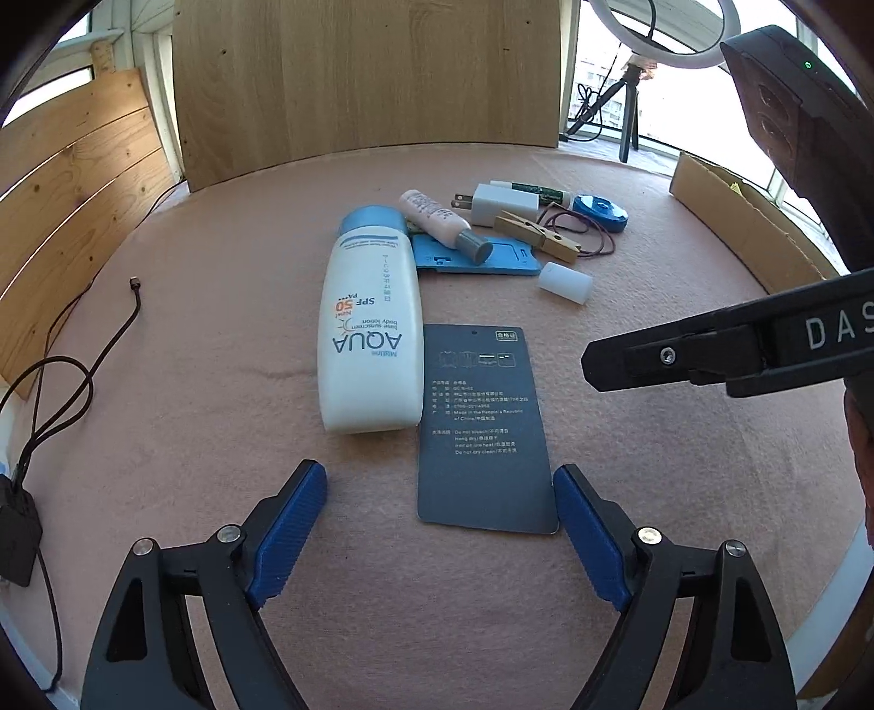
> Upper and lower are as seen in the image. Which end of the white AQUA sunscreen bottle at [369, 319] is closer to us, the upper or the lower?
lower
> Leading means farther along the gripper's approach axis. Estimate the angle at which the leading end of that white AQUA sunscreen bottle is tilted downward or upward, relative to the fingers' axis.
up by 44°
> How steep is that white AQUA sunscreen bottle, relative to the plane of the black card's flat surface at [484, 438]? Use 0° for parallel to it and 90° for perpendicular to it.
6°
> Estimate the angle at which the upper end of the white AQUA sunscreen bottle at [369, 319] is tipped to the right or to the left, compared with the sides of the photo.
right by 2°
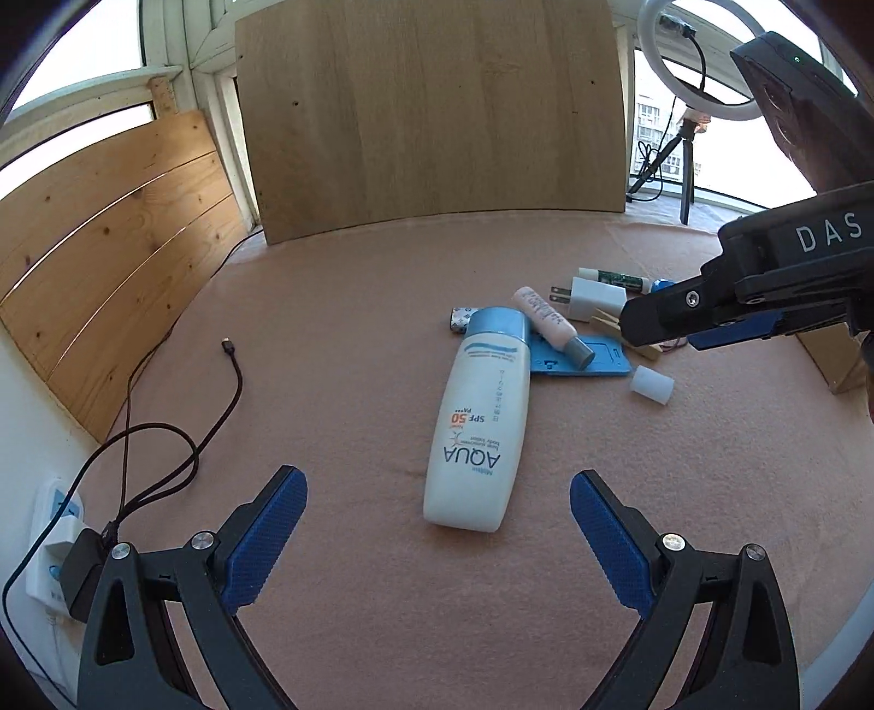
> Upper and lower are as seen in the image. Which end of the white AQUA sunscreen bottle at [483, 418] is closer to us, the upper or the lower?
lower
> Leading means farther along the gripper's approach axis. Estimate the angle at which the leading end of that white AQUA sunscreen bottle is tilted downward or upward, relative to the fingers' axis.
up by 38°
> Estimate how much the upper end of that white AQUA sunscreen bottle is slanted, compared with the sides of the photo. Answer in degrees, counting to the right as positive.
11
